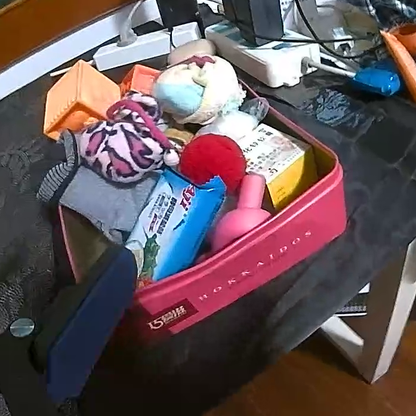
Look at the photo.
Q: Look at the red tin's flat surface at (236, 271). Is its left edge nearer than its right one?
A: Yep.
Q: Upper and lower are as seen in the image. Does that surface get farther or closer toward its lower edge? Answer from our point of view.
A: Farther.
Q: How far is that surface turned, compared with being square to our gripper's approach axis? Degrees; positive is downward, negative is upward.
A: 23
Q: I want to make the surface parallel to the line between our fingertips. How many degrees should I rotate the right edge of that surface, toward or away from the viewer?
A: Turn it 33° toward the viewer.
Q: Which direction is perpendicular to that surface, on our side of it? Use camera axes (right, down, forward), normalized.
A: x=0.41, y=0.63, z=-0.66
